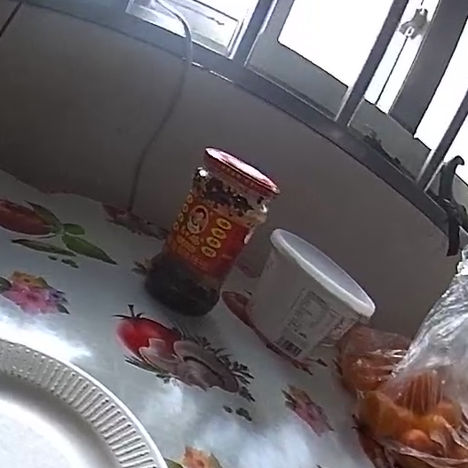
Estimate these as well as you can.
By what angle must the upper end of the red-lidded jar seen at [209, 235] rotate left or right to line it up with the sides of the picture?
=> turn it left by 27 degrees
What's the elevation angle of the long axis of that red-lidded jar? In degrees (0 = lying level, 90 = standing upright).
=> 88 degrees
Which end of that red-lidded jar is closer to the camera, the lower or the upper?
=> upper
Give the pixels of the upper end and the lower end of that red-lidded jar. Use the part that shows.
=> [245, 162] and [171, 309]
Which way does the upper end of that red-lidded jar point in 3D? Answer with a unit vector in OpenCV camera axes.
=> x=0.48, y=-0.85, z=-0.23
